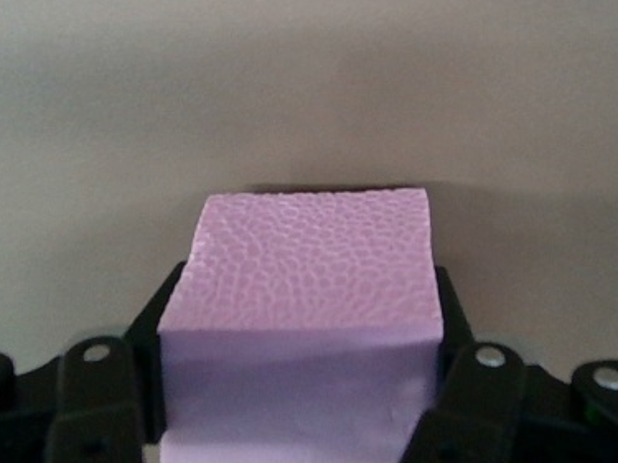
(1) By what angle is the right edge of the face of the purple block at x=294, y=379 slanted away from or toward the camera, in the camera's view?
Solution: toward the camera by 6 degrees
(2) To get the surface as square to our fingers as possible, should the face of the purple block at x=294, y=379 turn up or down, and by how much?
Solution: turn it up by 7 degrees
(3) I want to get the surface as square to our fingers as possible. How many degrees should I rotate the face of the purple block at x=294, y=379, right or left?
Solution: 0 degrees
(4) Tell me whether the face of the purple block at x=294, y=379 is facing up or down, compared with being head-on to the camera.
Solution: down
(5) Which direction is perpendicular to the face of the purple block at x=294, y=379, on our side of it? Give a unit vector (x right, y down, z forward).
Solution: [-0.06, 0.44, -0.90]
